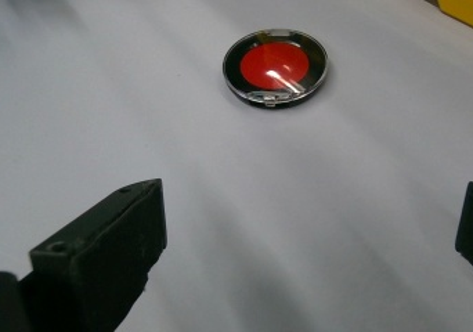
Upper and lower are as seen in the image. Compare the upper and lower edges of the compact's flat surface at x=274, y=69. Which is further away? The upper edge
